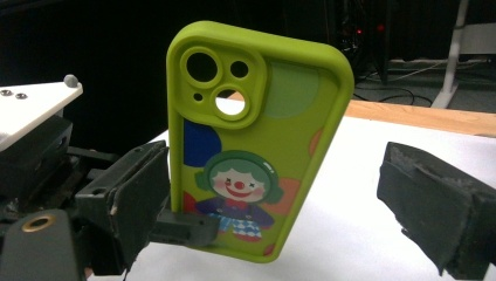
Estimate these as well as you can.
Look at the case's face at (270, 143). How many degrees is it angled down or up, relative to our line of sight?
37 deg down

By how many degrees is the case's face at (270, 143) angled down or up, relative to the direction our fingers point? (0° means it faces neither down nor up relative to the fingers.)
19 deg down

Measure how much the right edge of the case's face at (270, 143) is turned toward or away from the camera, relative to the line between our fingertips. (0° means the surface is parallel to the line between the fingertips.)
7 deg toward

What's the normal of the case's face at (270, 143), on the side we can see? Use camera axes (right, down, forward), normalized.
[-0.12, 0.60, -0.79]

